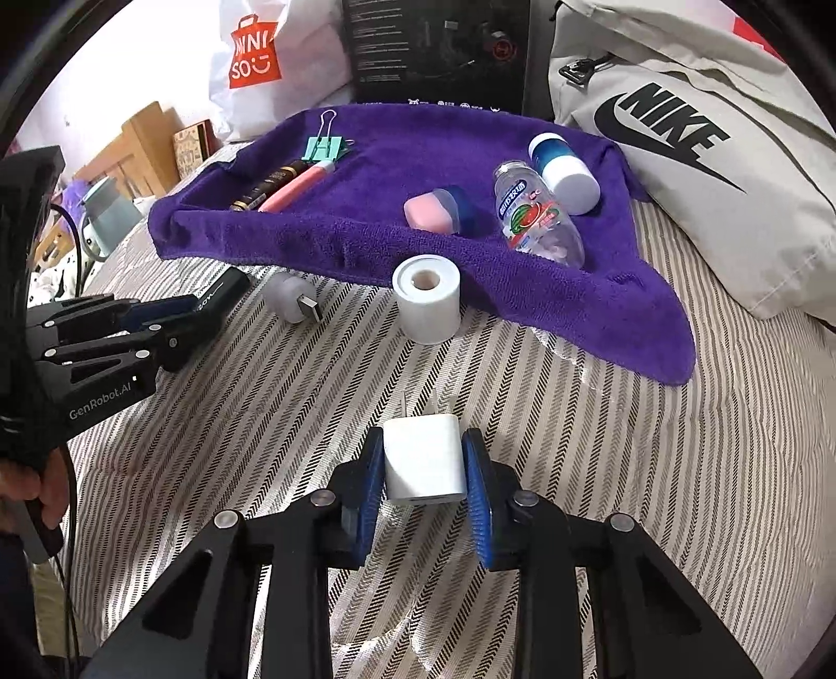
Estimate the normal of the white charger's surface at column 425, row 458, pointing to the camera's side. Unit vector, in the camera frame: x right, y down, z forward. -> x=-0.09, y=-0.53, z=-0.84
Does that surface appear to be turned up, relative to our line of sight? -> yes
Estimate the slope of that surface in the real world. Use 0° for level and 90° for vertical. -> 1 degree
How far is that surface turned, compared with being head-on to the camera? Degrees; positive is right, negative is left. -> -4
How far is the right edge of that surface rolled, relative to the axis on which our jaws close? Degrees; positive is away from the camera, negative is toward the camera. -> -5
